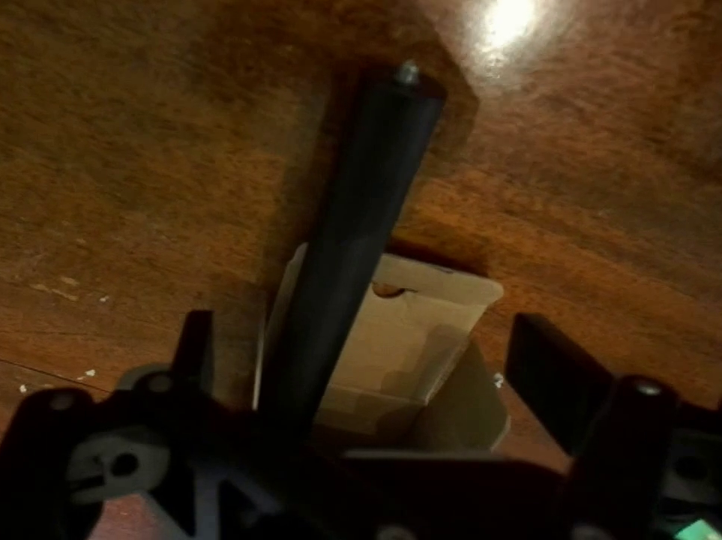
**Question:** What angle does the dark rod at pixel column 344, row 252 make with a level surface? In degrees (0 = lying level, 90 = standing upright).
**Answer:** 3 deg

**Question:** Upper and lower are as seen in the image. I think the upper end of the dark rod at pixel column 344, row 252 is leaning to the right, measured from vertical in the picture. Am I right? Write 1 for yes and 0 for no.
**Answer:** 1

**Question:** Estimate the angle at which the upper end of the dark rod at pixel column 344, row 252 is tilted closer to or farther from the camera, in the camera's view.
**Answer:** 34 deg closer to the camera

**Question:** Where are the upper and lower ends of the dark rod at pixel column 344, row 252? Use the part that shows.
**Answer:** column 417, row 64 and column 276, row 428

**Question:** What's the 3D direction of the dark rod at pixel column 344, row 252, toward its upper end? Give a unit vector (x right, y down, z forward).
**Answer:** (0.32, -0.79, -0.52)

